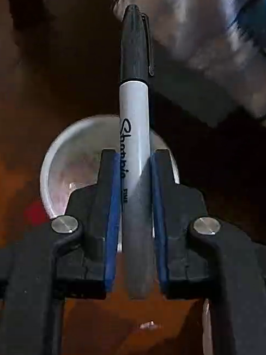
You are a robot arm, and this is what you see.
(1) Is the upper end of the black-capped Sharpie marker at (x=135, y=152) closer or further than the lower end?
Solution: further
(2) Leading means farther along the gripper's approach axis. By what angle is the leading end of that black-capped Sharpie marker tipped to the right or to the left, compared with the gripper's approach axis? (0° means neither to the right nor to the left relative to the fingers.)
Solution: to the left by 1°
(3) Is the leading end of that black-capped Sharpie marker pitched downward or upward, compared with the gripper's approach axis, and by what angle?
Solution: upward by 35°
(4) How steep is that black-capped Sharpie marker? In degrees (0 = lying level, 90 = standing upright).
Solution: 13°
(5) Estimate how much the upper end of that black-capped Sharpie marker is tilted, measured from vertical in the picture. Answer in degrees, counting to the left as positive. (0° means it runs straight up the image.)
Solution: 1
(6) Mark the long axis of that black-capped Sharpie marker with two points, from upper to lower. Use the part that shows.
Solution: (x=132, y=5) and (x=139, y=298)
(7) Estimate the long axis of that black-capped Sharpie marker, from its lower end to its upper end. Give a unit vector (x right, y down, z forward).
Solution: [-0.02, -0.93, 0.37]
